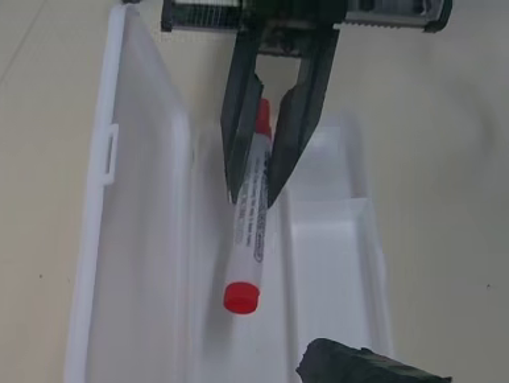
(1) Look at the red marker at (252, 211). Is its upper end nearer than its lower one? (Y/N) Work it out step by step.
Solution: Ends: upper (266, 99); lower (238, 313)
Axis, lower to upper (right, down, forward): (0.08, -0.85, 0.52)
Result: N
